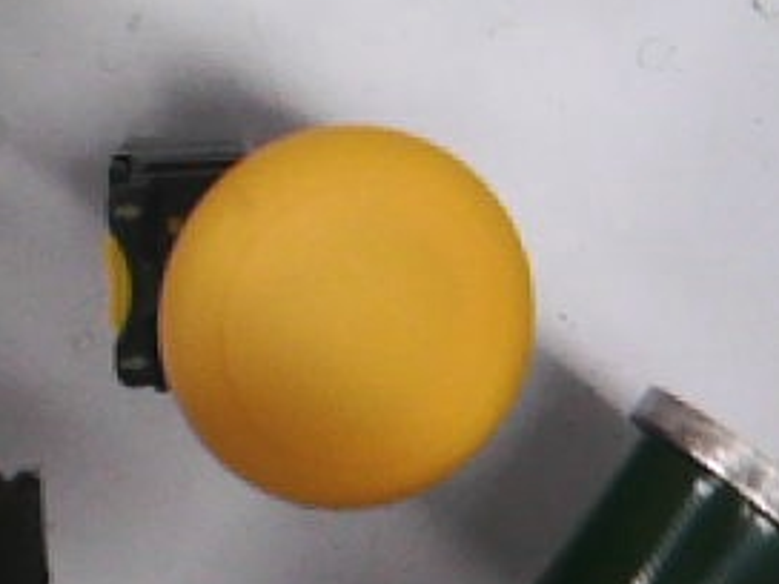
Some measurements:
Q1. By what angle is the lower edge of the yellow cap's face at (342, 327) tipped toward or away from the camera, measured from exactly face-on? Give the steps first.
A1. Normal (right, down, forward): [0.25, 0.09, -0.96]
Result: Away by 7°

